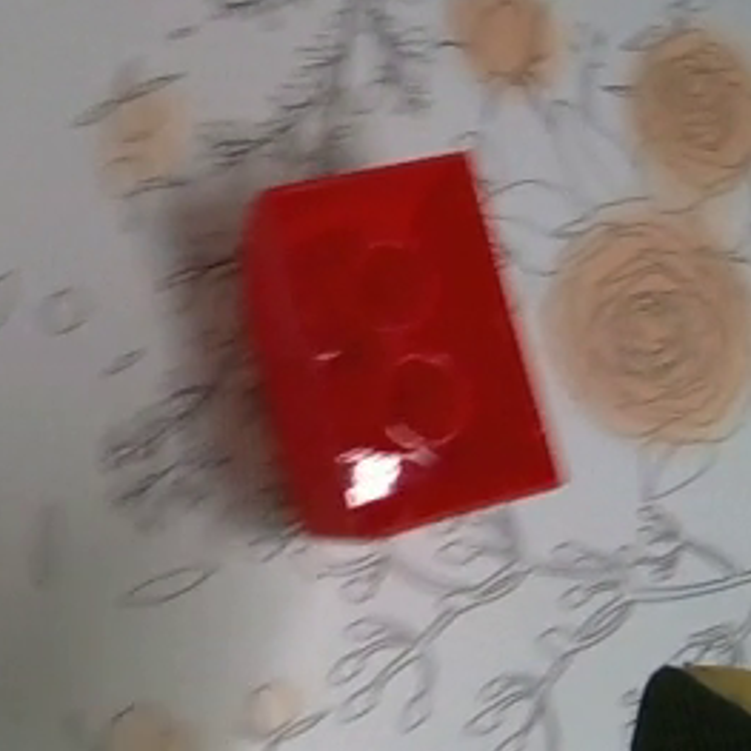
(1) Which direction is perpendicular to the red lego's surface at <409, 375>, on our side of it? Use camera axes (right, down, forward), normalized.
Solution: x=0.37, y=-0.11, z=-0.92
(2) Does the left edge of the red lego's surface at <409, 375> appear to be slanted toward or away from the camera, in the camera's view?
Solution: Toward.
